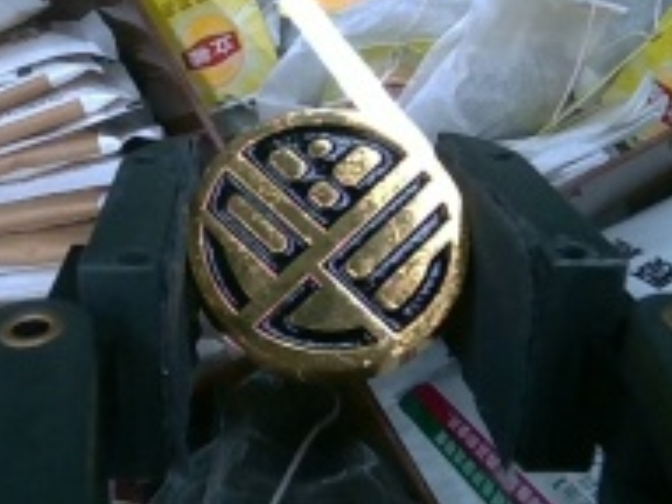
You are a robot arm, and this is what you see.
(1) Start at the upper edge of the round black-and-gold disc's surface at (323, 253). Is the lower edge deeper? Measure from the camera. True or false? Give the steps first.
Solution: Normal (right, down, forward): [0.00, -0.36, -0.93]
Result: false
